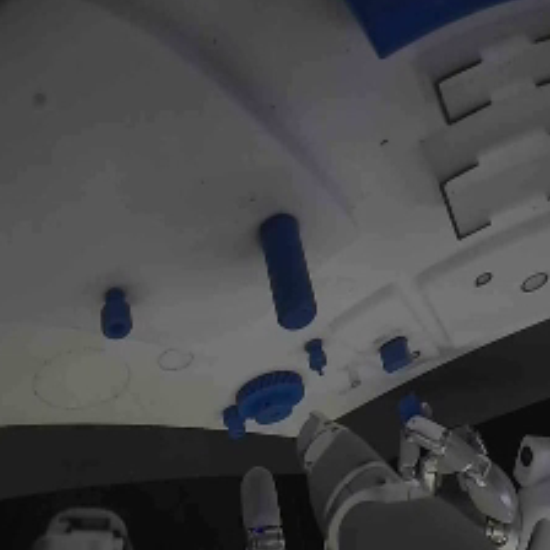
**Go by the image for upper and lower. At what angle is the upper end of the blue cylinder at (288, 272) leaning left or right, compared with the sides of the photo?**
Left by 13°.

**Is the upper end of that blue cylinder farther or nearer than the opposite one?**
Farther.

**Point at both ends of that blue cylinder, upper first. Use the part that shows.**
(274, 216) and (301, 328)

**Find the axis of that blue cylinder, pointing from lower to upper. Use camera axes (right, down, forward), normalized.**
x=-0.23, y=-0.81, z=0.55

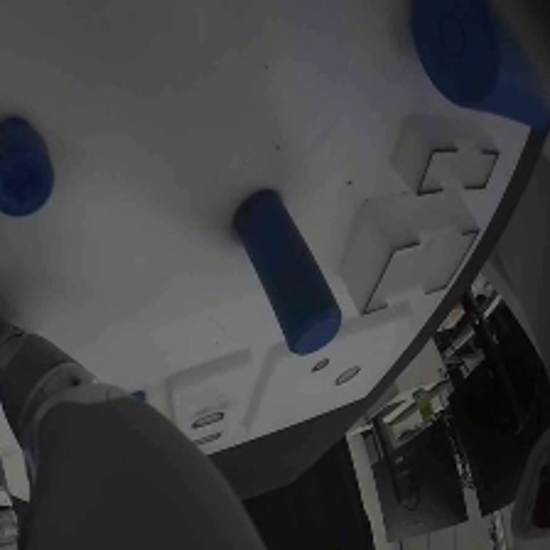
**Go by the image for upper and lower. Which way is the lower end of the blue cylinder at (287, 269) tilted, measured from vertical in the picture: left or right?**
Right.

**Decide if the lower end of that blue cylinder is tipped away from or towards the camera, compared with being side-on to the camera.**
Towards.

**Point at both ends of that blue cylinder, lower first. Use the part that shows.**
(319, 348) and (250, 195)

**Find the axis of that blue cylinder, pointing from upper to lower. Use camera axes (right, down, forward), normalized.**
x=0.42, y=0.79, z=-0.45

